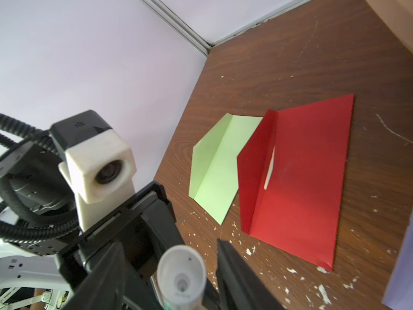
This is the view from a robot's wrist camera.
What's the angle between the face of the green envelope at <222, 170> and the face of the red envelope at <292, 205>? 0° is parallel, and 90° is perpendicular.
3 deg.
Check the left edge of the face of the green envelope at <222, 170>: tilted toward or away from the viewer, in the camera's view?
Away.
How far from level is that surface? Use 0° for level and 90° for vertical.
3 deg.
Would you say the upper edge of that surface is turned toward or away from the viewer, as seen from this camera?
Away.
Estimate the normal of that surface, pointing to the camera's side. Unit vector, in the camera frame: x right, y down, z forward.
[-0.69, -0.40, -0.61]
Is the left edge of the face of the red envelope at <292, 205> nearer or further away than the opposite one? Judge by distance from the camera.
Further away.
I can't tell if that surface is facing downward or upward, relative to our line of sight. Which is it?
Up.
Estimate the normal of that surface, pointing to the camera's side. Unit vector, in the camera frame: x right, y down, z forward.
[-0.73, -0.38, -0.57]
